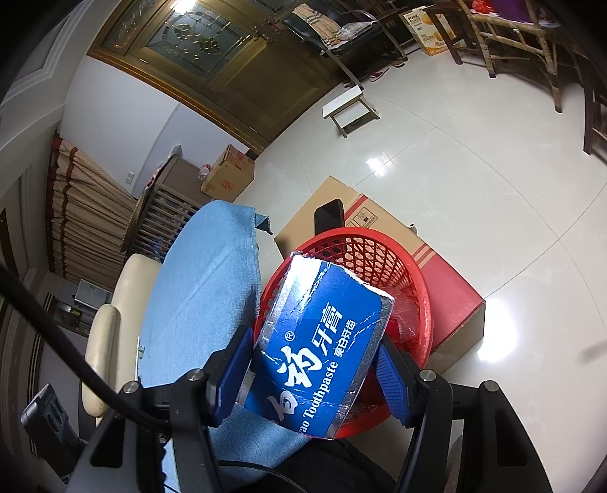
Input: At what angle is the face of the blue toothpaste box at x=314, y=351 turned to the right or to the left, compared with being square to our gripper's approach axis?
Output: Left by 7°.
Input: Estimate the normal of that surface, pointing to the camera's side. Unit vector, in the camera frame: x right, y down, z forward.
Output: (-0.12, -0.26, -0.96)
